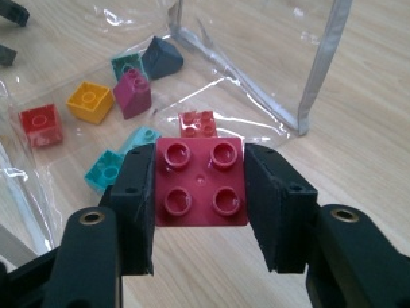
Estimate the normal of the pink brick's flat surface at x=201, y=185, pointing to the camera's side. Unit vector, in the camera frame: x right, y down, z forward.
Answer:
x=0.04, y=-0.27, z=-0.96
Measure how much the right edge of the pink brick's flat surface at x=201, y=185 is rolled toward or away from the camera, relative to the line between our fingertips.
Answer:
4 degrees toward
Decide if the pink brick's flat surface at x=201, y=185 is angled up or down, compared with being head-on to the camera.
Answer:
up
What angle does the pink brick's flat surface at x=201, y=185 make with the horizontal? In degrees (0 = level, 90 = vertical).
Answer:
17 degrees
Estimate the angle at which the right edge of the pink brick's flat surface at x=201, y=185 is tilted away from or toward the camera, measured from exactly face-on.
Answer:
2 degrees away
